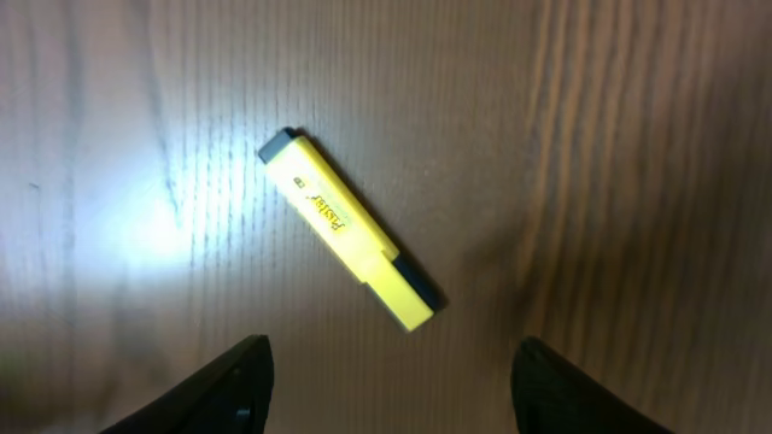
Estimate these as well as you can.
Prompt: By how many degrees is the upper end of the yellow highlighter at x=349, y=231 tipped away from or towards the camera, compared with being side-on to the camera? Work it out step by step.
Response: Ends: upper x=270, y=139; lower x=426, y=321
Axis, lower to upper (right, down, forward): [-0.65, -0.76, -0.04]
Result: 1° towards.

